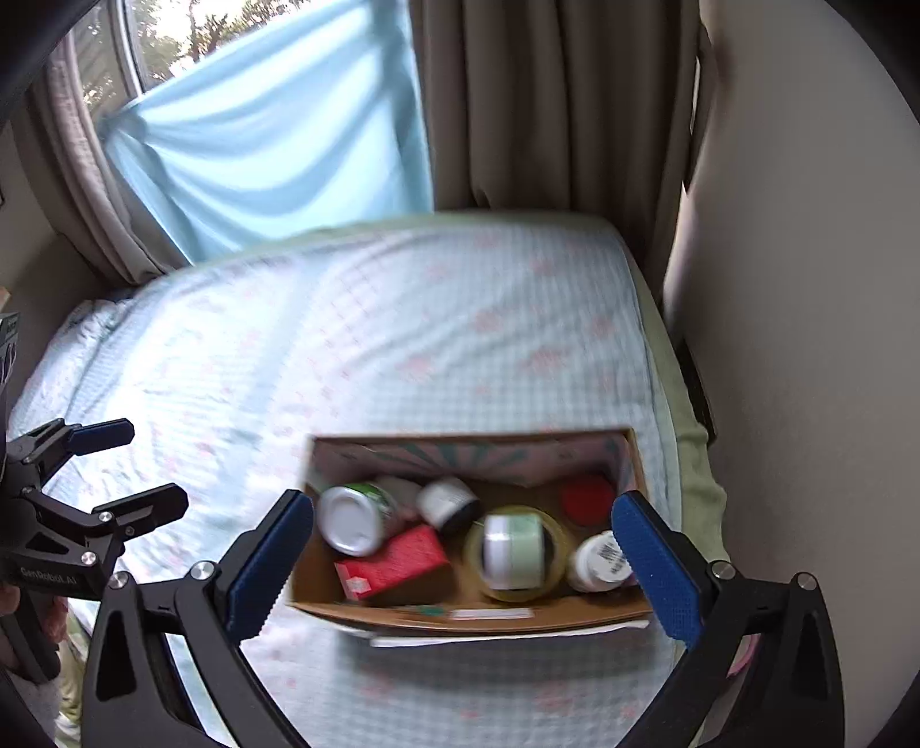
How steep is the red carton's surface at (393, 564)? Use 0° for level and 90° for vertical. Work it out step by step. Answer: Normal (right, down, forward): [-0.12, -0.56, -0.82]
Up: [-0.13, -0.57, -0.81]
Result: 1°
